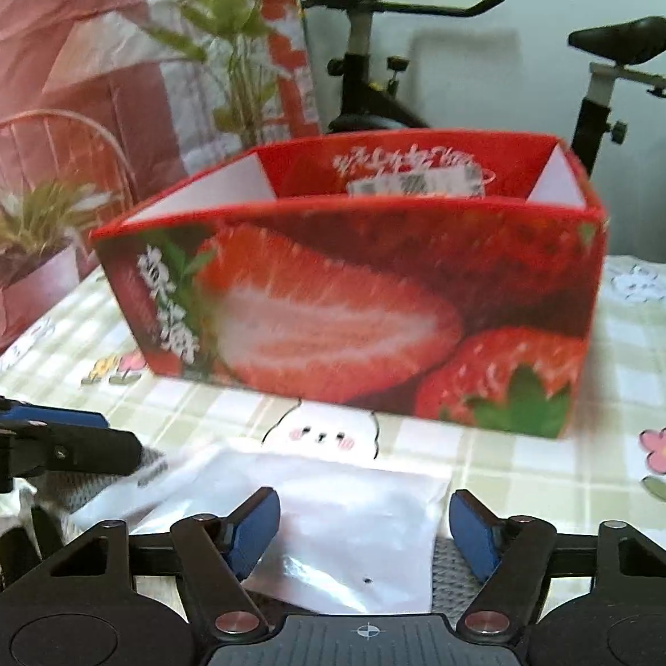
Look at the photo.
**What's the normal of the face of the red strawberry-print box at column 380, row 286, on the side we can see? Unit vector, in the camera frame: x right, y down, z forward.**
x=-0.39, y=0.57, z=-0.73

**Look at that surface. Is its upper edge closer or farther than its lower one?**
Closer.

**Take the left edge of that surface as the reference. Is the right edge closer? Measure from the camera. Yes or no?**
Yes.

